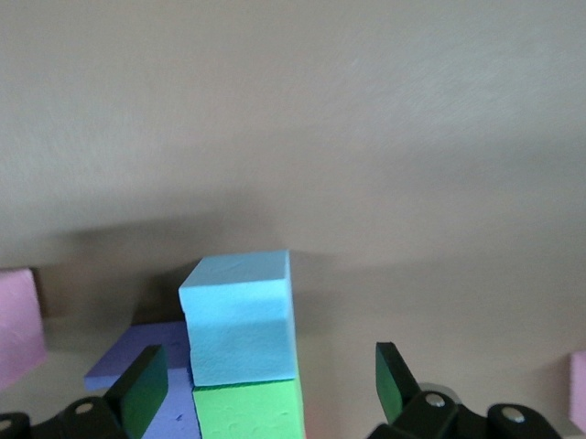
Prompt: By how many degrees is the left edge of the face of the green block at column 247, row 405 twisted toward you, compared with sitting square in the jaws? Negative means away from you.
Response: 3

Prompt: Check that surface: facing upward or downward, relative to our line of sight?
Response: downward

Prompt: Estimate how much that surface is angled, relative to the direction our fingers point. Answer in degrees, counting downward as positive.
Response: 5

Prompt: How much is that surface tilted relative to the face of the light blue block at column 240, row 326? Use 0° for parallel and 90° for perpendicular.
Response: 1 degree

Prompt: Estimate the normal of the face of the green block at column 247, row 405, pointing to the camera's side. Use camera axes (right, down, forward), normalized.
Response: [0.06, 0.20, -0.98]

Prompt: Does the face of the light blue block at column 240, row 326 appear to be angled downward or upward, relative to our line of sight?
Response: downward

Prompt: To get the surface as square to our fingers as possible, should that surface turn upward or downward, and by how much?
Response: turn it 5 degrees upward

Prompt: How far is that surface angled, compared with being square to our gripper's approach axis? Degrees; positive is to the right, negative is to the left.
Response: 2

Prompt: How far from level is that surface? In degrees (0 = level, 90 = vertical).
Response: 2 degrees

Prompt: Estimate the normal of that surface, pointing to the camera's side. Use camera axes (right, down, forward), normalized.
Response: [0.05, 0.20, -0.98]

